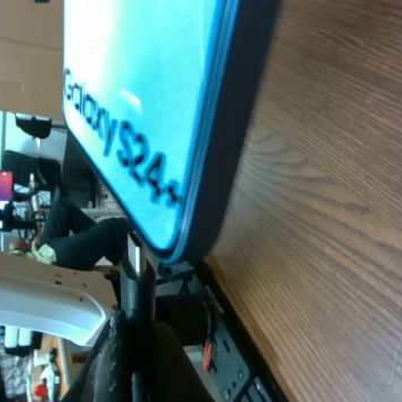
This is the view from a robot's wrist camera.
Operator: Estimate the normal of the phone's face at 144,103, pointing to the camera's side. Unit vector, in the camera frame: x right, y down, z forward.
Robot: x=-0.83, y=0.07, z=-0.55
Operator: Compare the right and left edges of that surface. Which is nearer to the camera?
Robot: Right.
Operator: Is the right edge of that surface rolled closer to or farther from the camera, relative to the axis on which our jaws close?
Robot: Closer.
